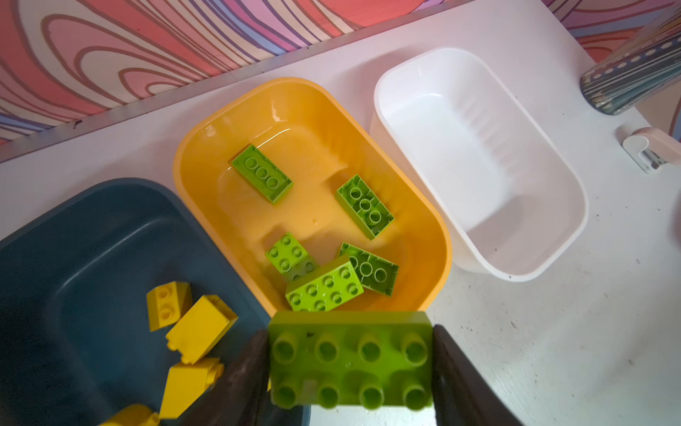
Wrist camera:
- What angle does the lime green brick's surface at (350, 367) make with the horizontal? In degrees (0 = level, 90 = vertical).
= 21°
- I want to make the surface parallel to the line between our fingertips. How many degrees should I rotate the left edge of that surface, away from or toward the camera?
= turn it 5° toward the camera
